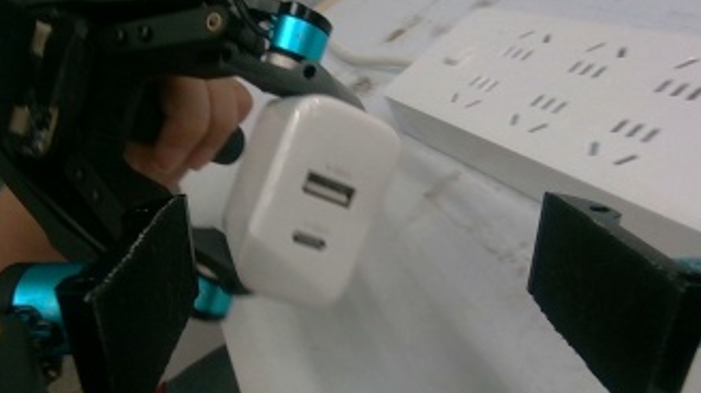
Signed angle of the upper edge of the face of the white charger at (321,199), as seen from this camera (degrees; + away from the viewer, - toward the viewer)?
-6
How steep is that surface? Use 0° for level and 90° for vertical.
64 degrees
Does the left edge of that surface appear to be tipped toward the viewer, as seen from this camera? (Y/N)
Y
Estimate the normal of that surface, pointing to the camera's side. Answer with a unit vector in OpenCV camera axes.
[0.24, 0.10, -0.97]
